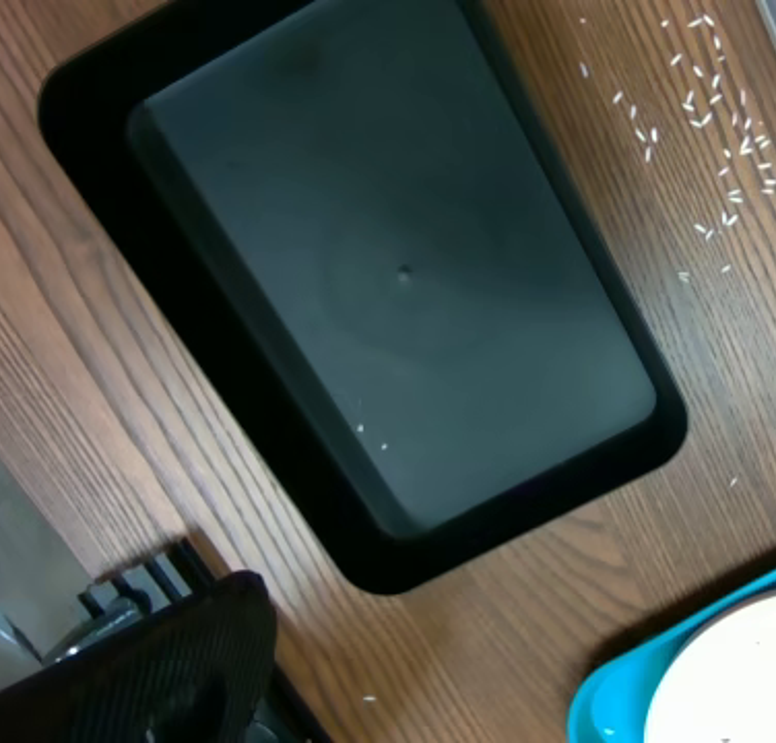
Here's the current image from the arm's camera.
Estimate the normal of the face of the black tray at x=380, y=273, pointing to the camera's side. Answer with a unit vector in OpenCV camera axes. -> (-0.25, 0.23, -0.94)
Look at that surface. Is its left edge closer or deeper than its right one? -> deeper
